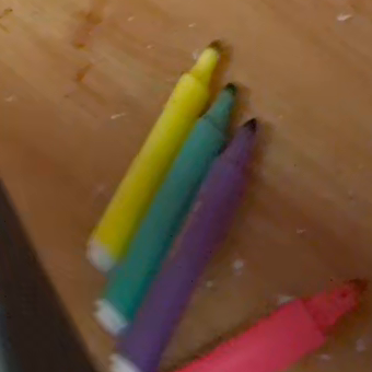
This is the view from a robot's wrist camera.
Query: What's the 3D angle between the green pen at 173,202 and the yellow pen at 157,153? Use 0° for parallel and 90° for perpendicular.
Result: 1 deg
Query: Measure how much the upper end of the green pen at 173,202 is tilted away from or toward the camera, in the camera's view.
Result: 17 deg away from the camera
